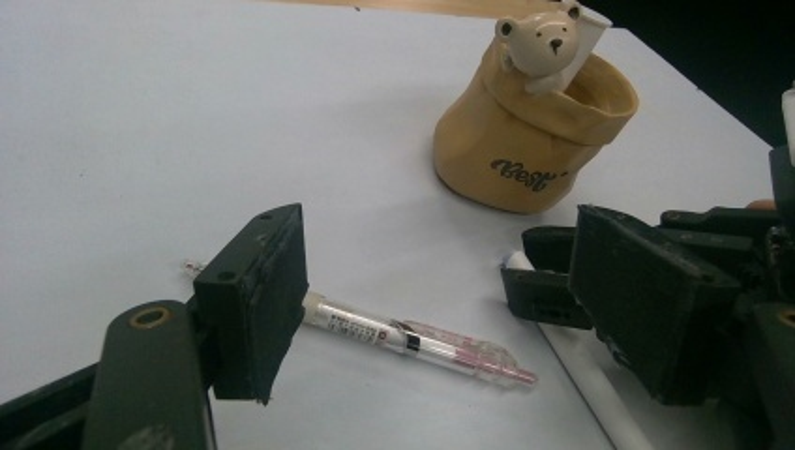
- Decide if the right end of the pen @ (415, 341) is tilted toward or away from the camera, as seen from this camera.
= Away from the camera.
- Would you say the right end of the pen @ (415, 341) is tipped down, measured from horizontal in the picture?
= Yes.
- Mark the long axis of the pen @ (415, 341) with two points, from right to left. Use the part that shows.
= (536, 376) and (301, 307)
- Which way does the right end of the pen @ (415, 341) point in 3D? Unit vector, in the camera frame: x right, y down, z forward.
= [0.94, 0.32, 0.14]
